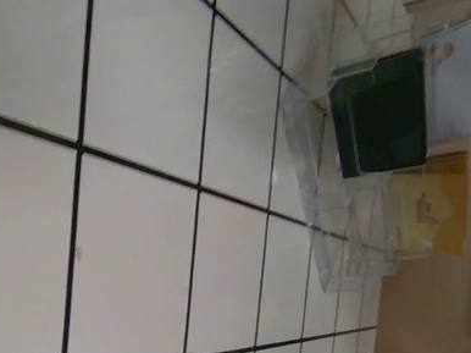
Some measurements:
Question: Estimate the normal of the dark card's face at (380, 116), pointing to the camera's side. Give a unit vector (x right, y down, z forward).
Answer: x=-0.02, y=0.55, z=-0.83

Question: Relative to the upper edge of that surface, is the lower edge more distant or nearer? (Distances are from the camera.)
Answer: More distant

